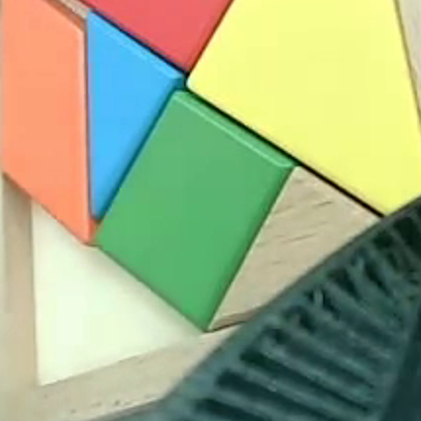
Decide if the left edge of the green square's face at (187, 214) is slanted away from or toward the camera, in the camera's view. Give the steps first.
Normal (right, down, forward): x=-0.66, y=-0.10, z=-0.74
Result: Away.

